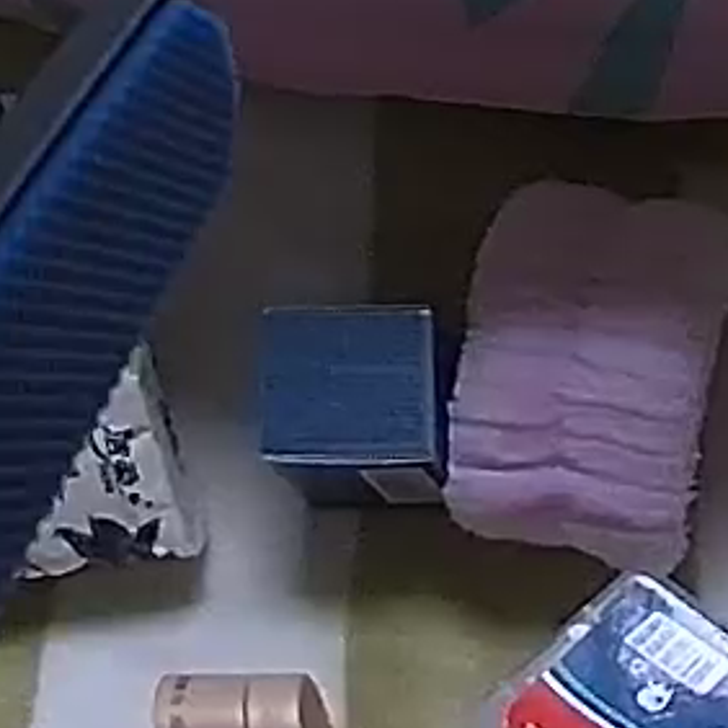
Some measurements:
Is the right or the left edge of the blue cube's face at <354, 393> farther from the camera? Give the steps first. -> Normal (right, down, forward): x=-0.27, y=-0.33, z=-0.91
Result: The left edge
